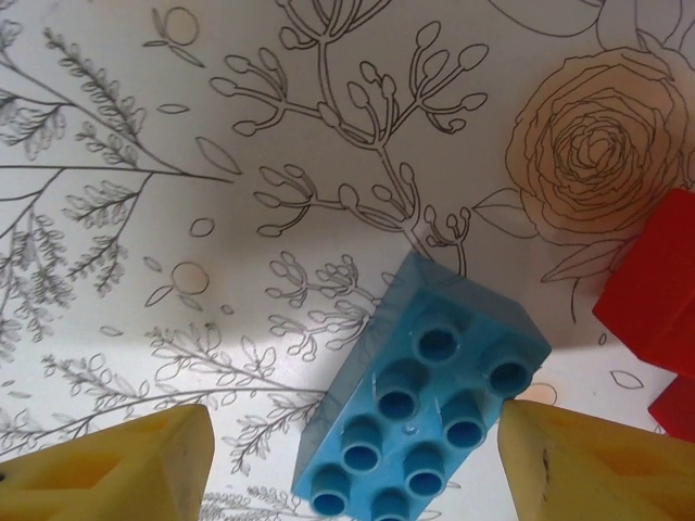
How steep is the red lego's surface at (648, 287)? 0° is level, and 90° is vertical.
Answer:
87 degrees
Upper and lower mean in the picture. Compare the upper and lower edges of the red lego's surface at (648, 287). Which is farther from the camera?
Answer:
Upper
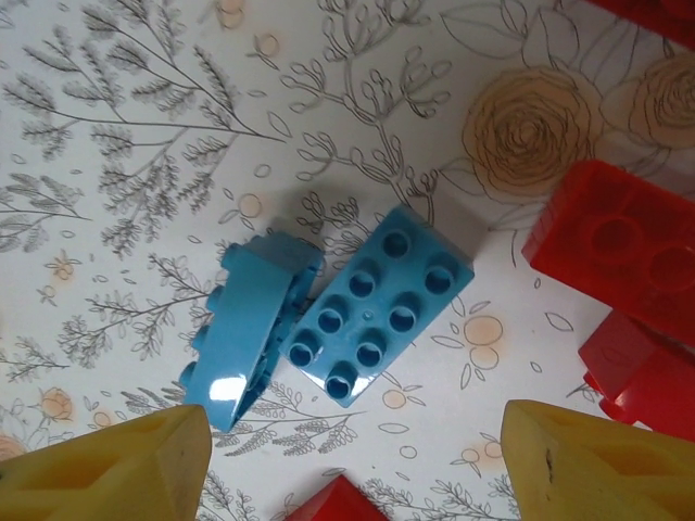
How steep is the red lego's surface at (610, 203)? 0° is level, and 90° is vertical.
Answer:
5 degrees
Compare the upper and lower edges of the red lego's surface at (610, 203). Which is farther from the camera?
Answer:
Lower
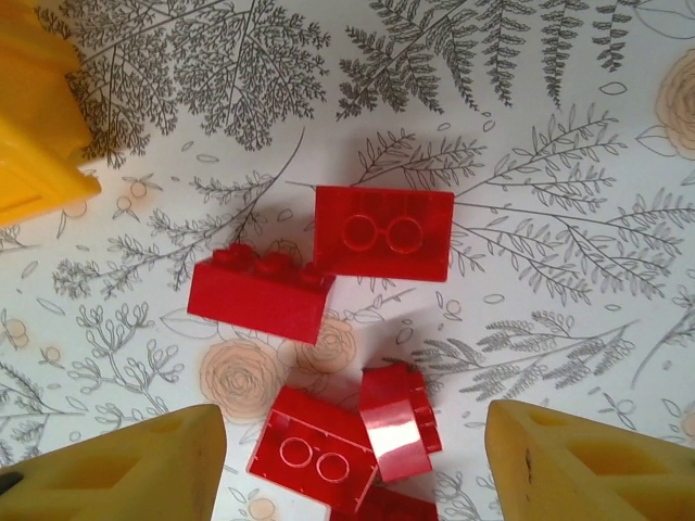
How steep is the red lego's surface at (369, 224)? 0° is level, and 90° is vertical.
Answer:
3 degrees
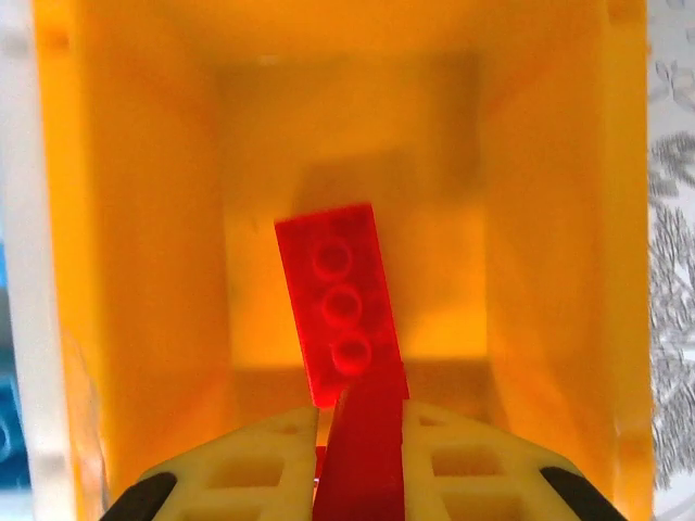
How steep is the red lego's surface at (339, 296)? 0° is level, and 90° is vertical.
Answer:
4 degrees
